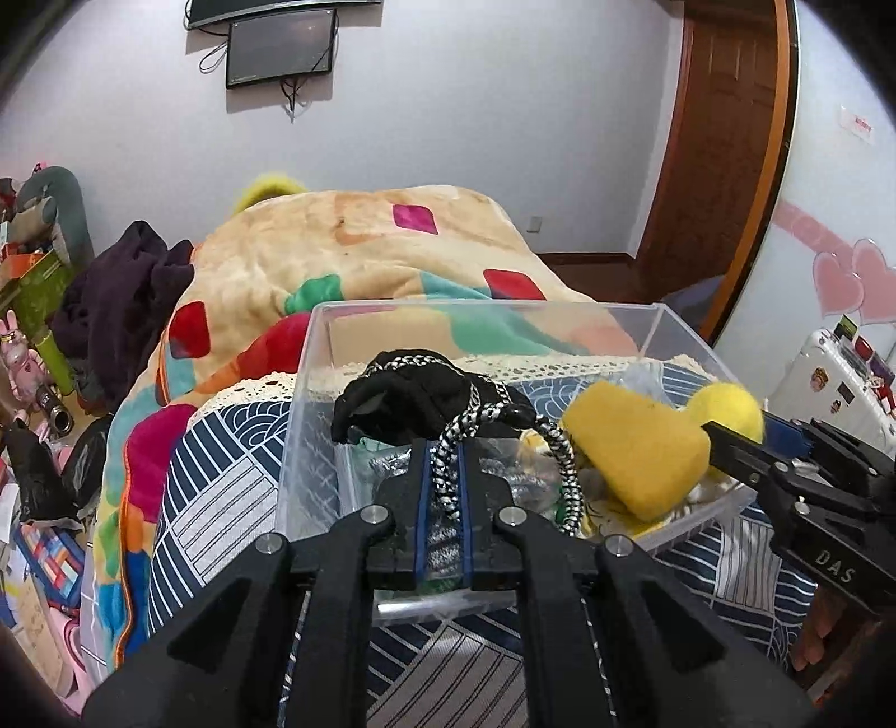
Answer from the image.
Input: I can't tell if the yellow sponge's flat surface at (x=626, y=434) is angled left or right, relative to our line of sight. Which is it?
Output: left
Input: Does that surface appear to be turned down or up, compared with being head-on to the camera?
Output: up
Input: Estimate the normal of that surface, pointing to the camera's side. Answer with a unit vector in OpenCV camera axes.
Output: [-0.66, -0.58, -0.48]
